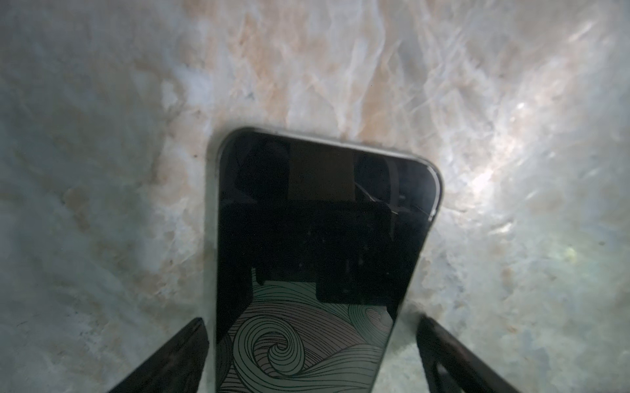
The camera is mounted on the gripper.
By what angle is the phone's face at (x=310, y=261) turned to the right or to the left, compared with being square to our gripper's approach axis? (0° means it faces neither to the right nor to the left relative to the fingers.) to the left by 1°
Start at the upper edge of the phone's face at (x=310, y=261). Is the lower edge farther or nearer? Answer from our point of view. farther
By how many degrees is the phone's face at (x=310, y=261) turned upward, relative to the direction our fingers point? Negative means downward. 6
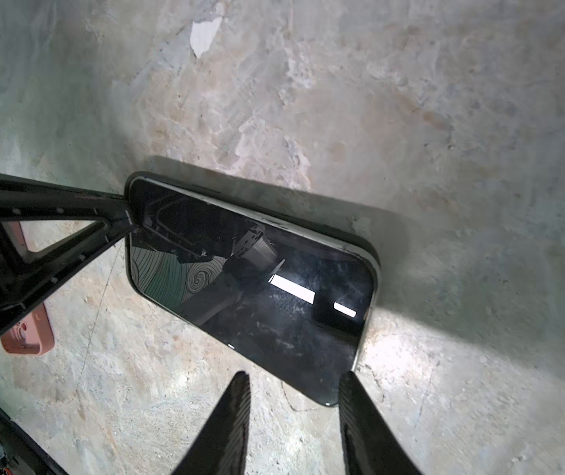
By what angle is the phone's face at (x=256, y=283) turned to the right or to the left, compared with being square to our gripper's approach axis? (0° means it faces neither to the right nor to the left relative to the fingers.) to the left by 25°
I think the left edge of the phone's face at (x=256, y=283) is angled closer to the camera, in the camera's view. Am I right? no
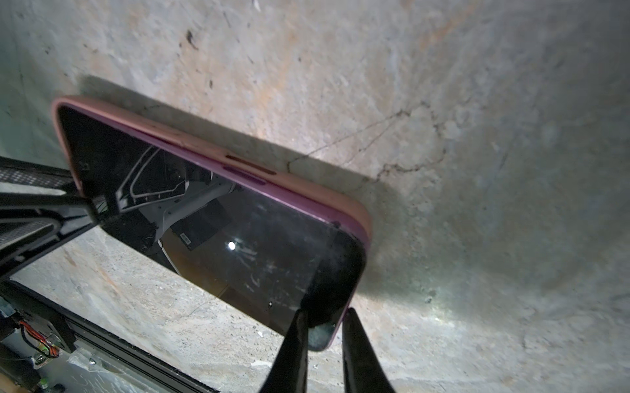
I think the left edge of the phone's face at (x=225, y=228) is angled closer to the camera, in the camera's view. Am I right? no
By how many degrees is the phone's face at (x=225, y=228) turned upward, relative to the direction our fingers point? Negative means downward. 1
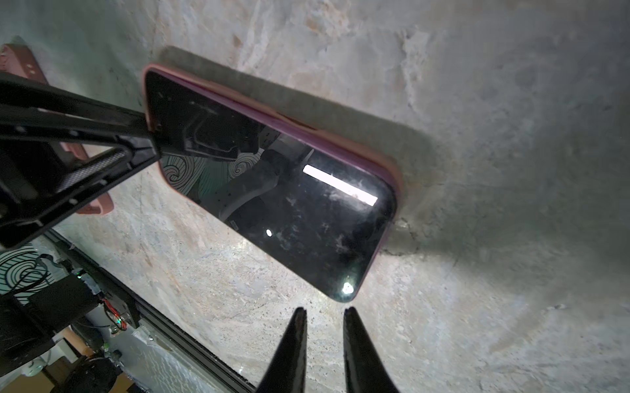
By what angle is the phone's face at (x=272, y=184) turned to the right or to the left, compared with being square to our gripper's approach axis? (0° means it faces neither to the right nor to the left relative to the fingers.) to the left by 26°
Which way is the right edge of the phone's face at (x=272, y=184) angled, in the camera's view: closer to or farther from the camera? closer to the camera
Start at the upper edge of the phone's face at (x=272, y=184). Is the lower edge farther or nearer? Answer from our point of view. farther
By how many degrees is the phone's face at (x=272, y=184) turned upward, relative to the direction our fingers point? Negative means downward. 2
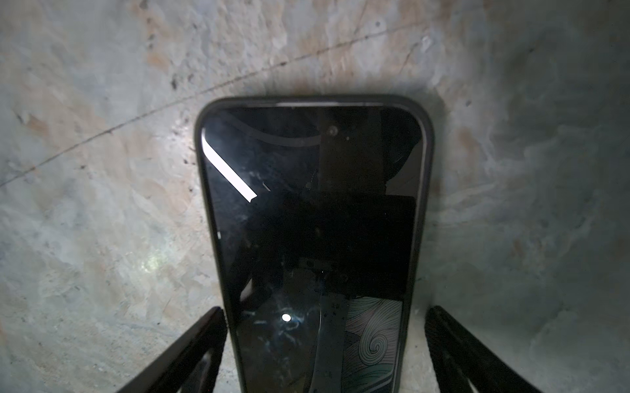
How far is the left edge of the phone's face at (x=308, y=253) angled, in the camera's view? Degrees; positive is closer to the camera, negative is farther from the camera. -12
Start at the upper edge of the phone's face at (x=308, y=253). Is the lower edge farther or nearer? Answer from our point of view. farther
